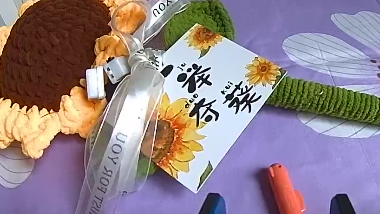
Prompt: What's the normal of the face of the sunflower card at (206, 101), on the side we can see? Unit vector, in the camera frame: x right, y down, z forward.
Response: [-0.15, -0.47, -0.87]

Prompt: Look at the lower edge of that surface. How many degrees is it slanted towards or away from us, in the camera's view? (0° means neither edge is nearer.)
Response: towards us by 29 deg

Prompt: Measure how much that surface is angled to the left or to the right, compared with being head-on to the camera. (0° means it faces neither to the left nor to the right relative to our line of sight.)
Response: to the left by 7 deg

